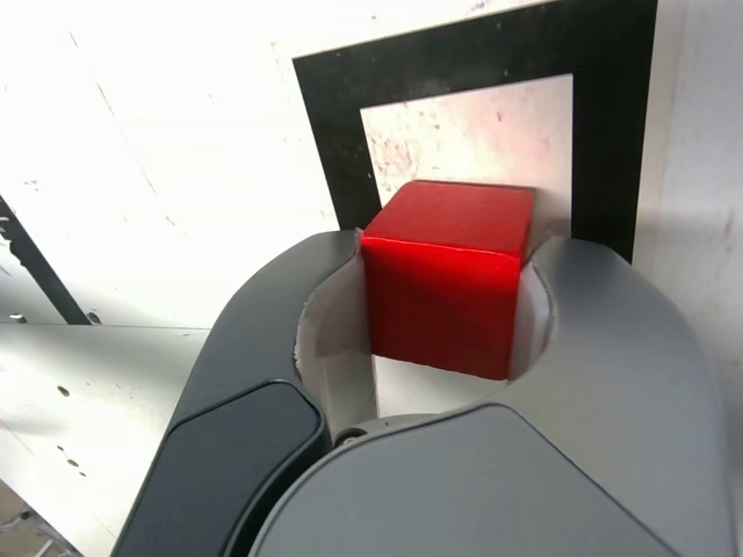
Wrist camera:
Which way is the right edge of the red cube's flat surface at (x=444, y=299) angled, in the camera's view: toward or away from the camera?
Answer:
Toward
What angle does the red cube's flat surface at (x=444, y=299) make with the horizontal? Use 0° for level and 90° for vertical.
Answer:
8 degrees
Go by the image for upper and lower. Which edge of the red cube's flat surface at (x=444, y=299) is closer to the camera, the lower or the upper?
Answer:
Upper
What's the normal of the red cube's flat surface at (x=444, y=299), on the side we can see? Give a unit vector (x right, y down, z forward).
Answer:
x=-0.33, y=0.44, z=-0.83
